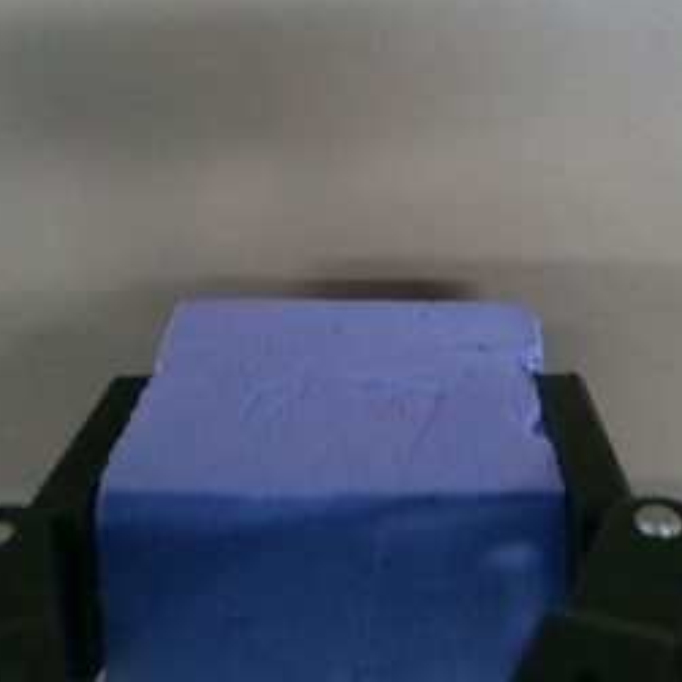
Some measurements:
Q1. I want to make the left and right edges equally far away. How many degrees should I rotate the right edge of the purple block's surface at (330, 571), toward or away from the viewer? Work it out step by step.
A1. Normal (right, down, forward): [-0.04, 0.23, -0.97]
Result: turn it 3 degrees away from the viewer

